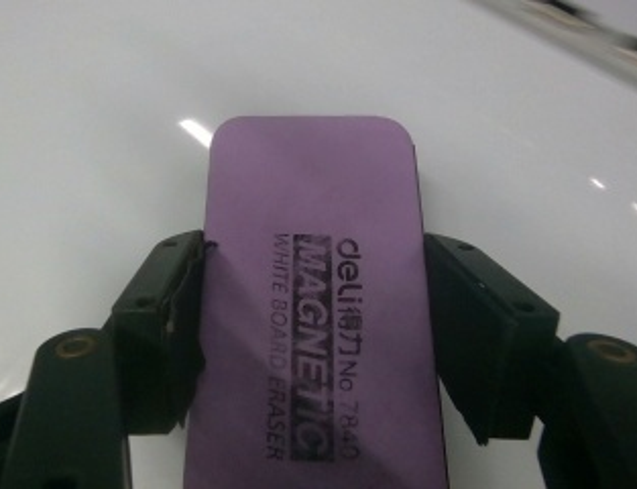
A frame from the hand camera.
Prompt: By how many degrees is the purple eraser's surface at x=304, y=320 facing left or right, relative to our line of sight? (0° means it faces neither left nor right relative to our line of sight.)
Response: Right by 1 degree

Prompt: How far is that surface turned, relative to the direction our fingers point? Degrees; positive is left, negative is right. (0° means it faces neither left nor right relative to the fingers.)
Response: 5

